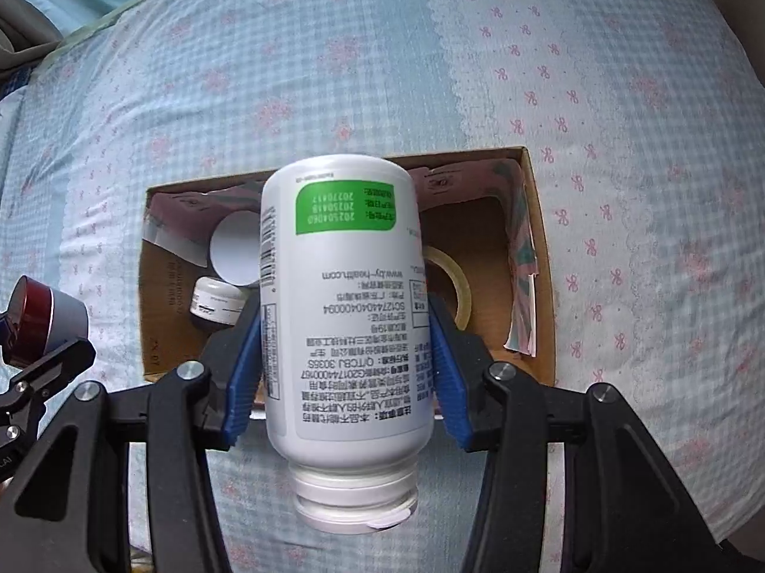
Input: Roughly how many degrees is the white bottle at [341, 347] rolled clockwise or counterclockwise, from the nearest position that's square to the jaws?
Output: CCW by 4°
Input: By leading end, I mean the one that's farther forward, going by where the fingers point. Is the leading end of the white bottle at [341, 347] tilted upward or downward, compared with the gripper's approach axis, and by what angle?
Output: up by 59°
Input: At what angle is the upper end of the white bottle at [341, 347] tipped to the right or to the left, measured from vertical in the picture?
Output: left by 3°
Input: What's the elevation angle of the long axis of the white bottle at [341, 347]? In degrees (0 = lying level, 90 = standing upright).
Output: 2°
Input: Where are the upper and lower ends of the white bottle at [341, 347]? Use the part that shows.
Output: [331, 155] and [352, 534]
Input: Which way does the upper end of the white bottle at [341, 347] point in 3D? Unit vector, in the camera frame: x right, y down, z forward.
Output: (-0.07, -1.00, 0.07)
